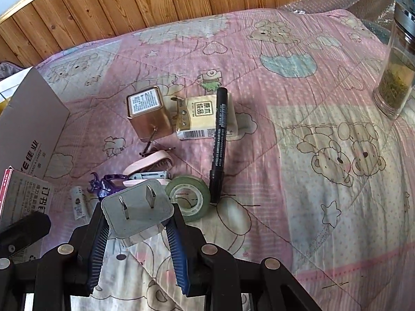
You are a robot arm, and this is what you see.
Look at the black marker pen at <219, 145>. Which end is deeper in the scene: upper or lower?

the upper end

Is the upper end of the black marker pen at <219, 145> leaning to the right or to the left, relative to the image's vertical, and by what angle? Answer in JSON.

{"direction": "right", "degrees": 5}

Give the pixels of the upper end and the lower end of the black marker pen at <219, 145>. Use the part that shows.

<222, 87> and <212, 204>

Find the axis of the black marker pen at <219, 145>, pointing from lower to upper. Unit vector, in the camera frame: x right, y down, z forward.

x=0.11, y=-0.96, z=0.27

